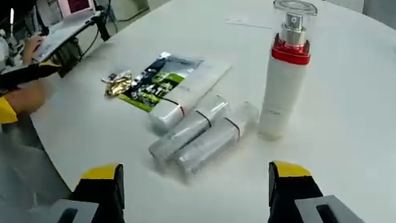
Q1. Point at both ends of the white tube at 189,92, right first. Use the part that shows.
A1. 223,58 and 154,126

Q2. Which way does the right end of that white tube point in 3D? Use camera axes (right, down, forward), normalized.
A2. (0.53, -0.62, 0.58)

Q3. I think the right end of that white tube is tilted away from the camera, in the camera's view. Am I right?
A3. Yes

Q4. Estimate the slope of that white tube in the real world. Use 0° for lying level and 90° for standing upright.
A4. 8°

